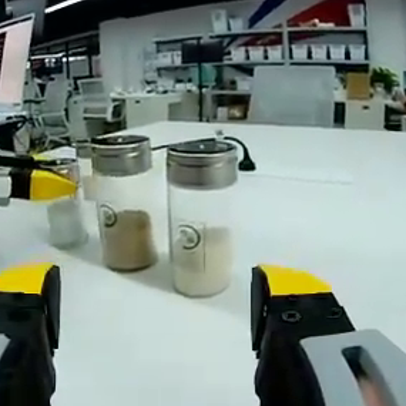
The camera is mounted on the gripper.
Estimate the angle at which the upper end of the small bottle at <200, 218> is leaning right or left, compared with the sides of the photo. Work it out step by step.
Ends: upper <200, 140>; lower <198, 295>
Result: 1 degree right.
